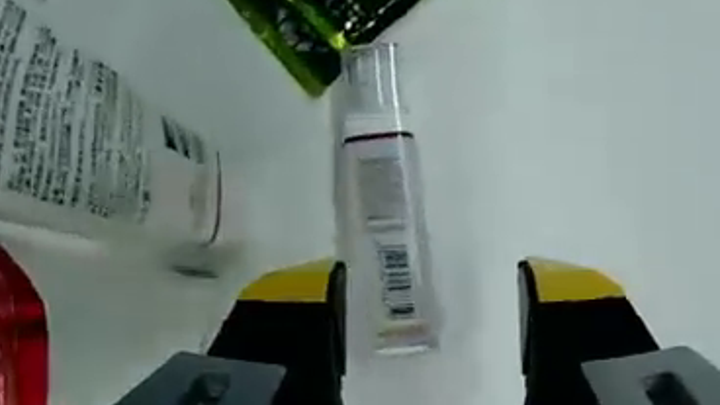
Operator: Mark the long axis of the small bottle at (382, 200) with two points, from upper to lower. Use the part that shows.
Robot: (369, 44) and (401, 353)
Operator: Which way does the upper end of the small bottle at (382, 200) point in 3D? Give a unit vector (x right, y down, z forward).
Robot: (-0.07, -0.98, 0.17)
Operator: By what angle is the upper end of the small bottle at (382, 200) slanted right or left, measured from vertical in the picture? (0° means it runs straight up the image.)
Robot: Left by 6°.
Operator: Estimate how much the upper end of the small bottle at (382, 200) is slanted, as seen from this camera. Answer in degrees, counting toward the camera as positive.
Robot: -11
